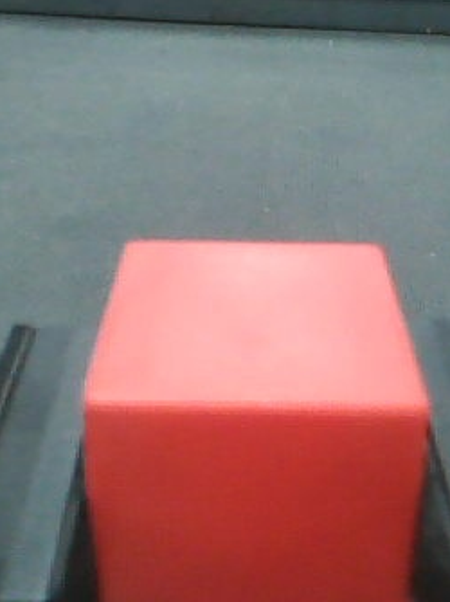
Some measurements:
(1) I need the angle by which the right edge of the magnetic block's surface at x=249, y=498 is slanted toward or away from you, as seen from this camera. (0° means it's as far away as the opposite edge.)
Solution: 1 deg toward
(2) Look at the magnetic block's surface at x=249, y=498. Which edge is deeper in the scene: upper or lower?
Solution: lower
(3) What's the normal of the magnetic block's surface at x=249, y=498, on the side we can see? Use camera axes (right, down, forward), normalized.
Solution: [-0.04, 0.49, -0.87]
